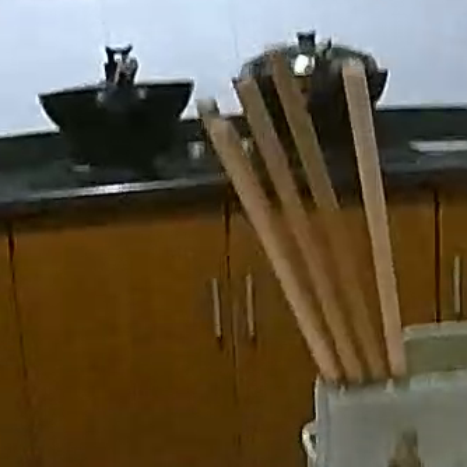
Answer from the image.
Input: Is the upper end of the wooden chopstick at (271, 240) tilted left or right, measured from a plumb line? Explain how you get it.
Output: Ends: upper (205, 98); lower (335, 384)
Axis, lower to upper (right, down, forward): (-0.38, -0.79, -0.48)
Up: (-0.05, -0.99, -0.13)
Result: left
